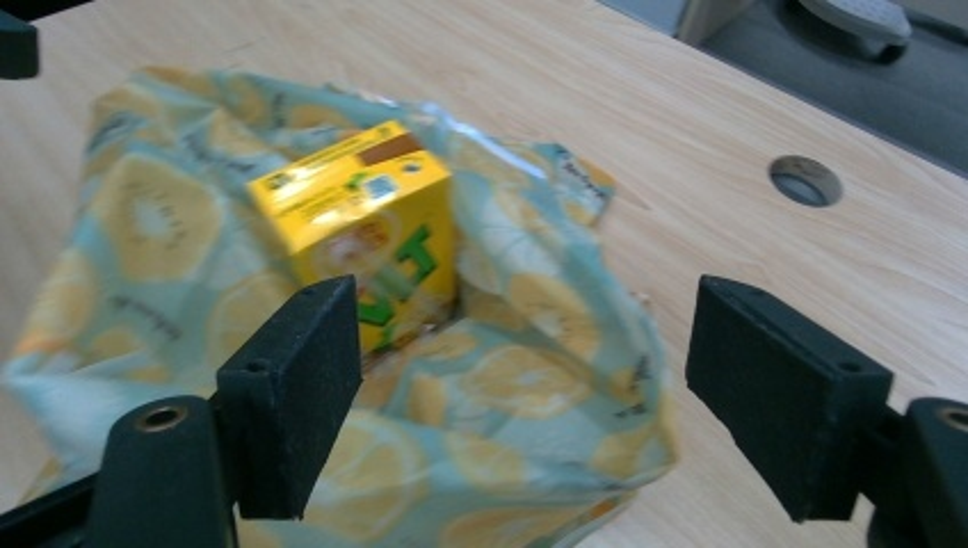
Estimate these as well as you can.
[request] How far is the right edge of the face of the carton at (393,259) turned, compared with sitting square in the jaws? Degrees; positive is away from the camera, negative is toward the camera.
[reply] 38
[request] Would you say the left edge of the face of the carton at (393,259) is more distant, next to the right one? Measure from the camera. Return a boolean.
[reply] false
